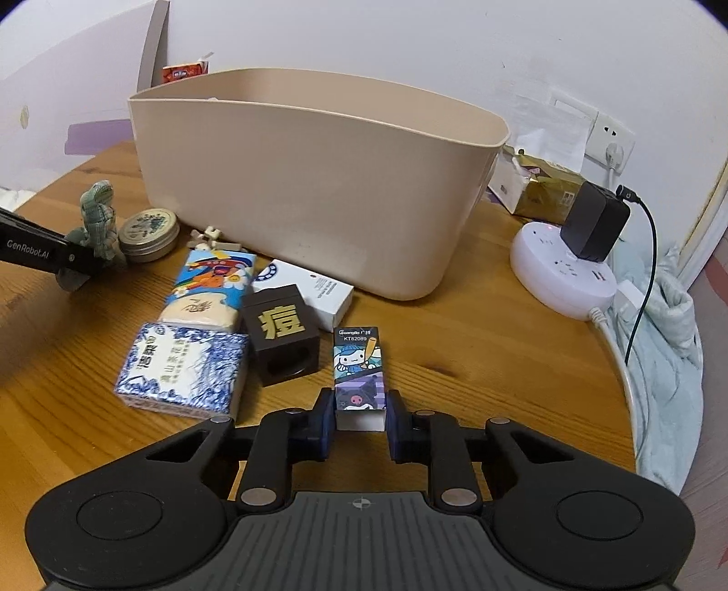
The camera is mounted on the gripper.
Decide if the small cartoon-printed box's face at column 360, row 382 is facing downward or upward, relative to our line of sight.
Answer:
up
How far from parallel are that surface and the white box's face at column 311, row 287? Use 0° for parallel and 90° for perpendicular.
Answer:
5 deg
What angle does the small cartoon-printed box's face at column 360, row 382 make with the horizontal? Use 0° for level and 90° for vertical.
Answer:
6 deg
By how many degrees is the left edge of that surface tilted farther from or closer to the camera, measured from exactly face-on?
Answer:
3 deg closer
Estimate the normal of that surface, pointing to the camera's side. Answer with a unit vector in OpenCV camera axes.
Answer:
(0.06, -0.76, -0.64)
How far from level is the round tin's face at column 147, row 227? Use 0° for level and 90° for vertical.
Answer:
3 deg
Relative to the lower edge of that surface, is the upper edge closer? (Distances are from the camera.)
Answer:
nope
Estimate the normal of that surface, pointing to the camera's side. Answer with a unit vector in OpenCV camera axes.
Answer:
(0.17, -0.70, -0.70)
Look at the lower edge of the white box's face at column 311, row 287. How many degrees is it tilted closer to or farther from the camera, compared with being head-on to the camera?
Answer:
48 deg closer
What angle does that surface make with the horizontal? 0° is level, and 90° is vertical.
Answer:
1 deg
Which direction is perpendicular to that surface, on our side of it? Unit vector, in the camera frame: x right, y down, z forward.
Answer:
(0.14, -0.73, -0.67)
